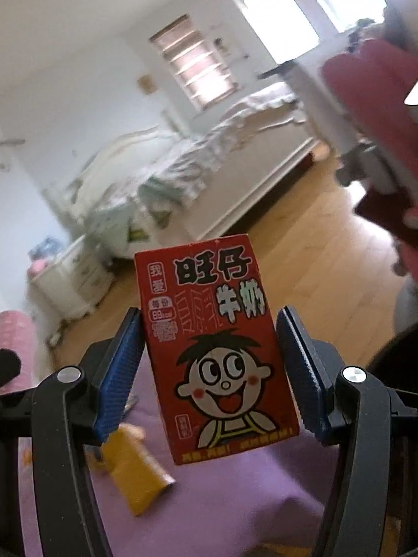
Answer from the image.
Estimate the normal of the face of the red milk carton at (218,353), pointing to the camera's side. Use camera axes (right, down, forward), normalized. [0.05, -0.26, -0.96]
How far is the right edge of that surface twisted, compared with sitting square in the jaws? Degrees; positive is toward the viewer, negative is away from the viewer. -2
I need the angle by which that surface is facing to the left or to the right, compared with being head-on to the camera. 4° right
